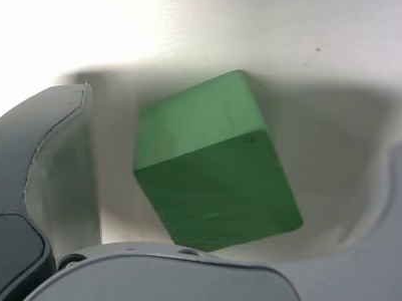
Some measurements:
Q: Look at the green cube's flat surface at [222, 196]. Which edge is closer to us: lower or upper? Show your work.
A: Normal (right, down, forward): [0.11, 0.51, -0.85]
Result: The upper edge
